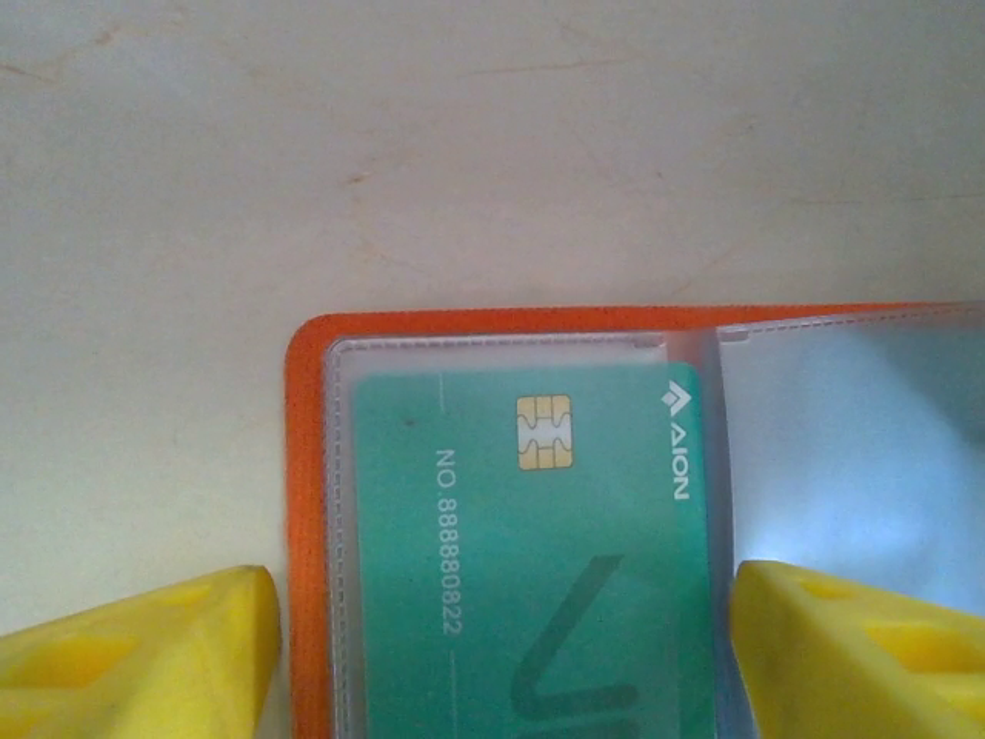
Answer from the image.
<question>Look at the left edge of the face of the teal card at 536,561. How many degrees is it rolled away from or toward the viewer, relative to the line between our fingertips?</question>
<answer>toward by 9°</answer>
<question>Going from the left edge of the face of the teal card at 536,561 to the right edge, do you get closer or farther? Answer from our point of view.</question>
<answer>farther</answer>
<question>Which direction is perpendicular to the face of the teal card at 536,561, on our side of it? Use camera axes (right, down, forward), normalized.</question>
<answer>[0.14, -0.05, -0.99]</answer>
